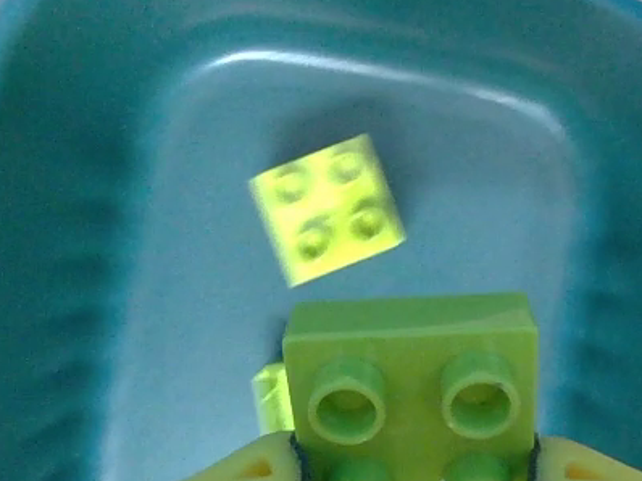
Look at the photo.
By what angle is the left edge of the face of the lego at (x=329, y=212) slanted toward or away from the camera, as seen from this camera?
4 degrees away from the camera
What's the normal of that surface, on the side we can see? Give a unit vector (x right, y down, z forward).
(-0.09, 0.13, -0.99)
